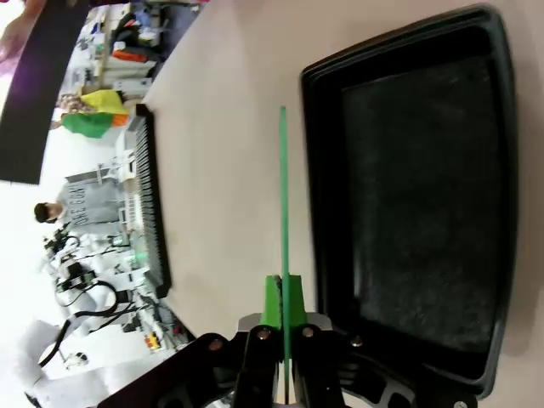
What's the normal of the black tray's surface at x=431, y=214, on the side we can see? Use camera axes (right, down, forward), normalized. [-0.84, 0.10, -0.53]
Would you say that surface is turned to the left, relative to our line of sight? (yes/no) yes
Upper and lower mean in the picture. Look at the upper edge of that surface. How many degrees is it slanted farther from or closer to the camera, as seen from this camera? closer to the camera by 8°
